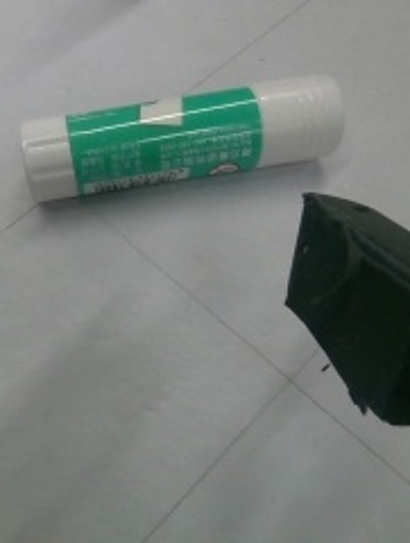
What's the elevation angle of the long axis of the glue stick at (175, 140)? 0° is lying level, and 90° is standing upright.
0°
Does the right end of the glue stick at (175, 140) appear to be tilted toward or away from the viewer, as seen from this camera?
Away from the viewer
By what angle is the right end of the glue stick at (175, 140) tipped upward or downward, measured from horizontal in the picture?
10° upward
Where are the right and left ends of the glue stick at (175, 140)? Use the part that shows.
(343, 111) and (25, 167)
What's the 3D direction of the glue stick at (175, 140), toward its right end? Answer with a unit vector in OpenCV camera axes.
(0.96, -0.18, 0.22)
